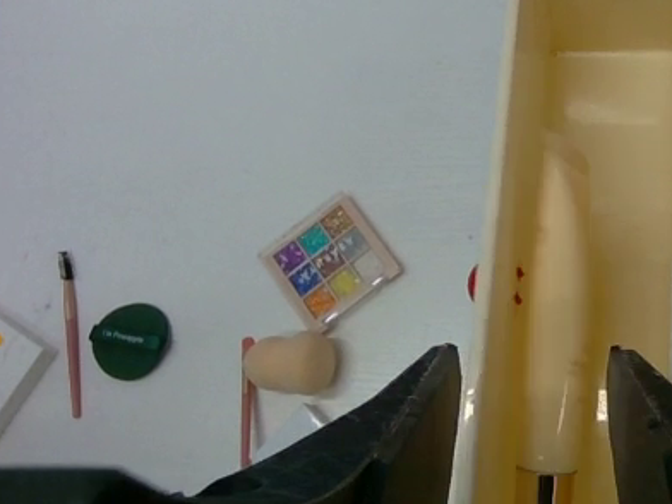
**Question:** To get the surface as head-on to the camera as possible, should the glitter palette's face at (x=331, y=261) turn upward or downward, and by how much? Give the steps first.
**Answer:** Normal (right, down, forward): x=-0.37, y=-0.29, z=-0.88
Result: turn it 18 degrees downward

